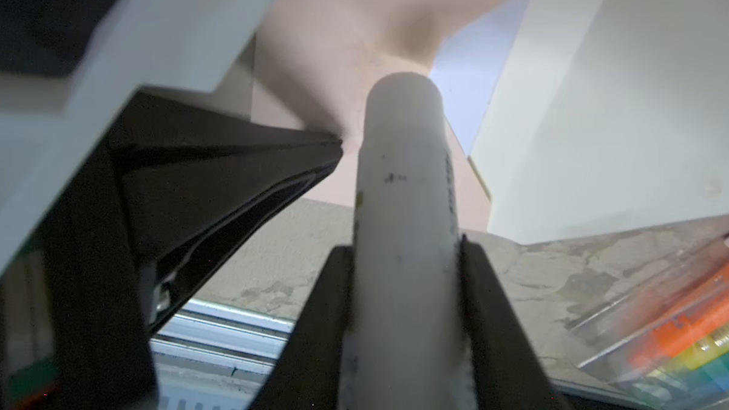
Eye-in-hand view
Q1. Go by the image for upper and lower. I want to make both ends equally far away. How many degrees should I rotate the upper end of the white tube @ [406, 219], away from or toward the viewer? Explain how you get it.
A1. Ends: upper [404, 73]; lower [408, 409]
Axis, lower to upper (right, down, forward): x=0.05, y=-0.88, z=0.47
Result: turn it 29° toward the viewer

